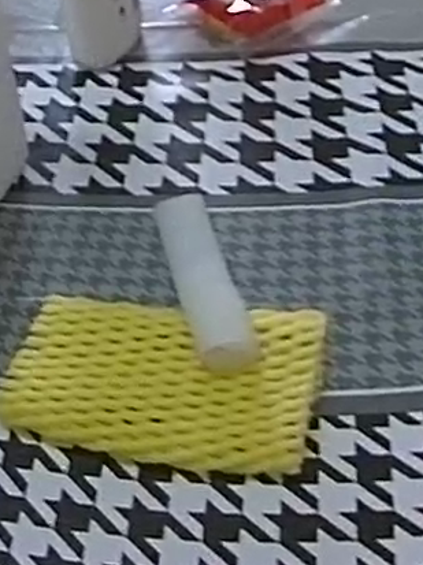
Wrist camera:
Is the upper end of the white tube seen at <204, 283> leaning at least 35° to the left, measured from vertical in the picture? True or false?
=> false
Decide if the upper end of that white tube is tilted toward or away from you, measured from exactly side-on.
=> away from me
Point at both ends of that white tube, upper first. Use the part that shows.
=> <173, 194> and <234, 370>
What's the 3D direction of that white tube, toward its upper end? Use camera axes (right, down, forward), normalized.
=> x=-0.21, y=-0.59, z=0.78
